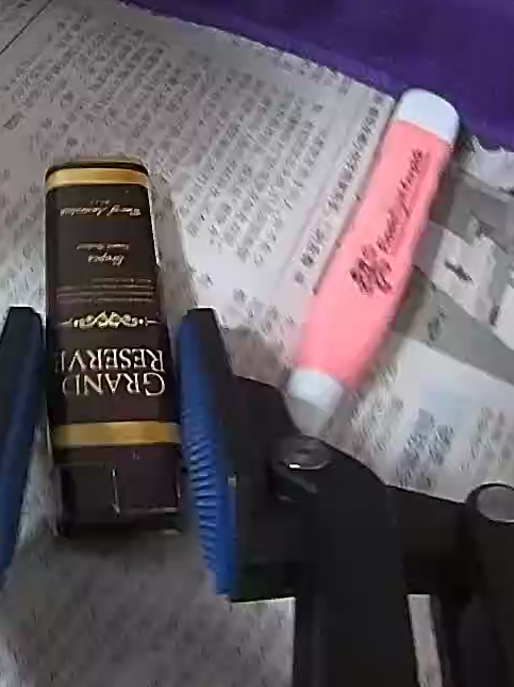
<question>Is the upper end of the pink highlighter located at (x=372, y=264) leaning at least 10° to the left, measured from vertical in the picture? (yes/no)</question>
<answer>no</answer>
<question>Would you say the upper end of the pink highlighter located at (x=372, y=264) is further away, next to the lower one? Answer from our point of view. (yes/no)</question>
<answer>yes</answer>
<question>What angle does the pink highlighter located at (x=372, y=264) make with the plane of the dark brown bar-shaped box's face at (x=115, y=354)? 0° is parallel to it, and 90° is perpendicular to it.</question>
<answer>10°</answer>
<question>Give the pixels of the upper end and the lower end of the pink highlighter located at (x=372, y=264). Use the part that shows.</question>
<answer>(x=434, y=94) and (x=297, y=429)</answer>
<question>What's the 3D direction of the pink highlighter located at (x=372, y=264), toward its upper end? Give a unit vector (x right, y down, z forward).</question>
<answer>(0.44, -0.85, 0.30)</answer>
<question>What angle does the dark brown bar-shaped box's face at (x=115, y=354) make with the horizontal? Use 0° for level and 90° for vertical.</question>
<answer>6°</answer>
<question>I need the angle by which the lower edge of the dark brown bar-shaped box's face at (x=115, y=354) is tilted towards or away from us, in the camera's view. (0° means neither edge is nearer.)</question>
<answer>towards by 23°</answer>
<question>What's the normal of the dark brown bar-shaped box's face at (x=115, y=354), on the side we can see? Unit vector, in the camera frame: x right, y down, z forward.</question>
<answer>(0.23, -0.40, -0.89)</answer>
